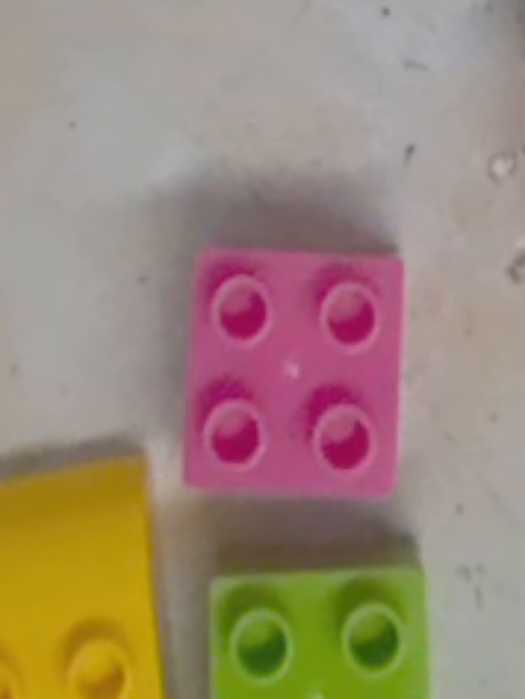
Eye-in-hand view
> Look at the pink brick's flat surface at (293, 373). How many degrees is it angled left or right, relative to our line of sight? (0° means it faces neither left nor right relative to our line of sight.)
left by 2 degrees
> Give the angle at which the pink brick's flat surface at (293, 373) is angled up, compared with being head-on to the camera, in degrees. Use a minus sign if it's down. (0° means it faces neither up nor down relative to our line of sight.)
-10
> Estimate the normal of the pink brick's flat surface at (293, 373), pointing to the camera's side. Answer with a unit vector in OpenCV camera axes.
x=-0.06, y=0.16, z=-0.99
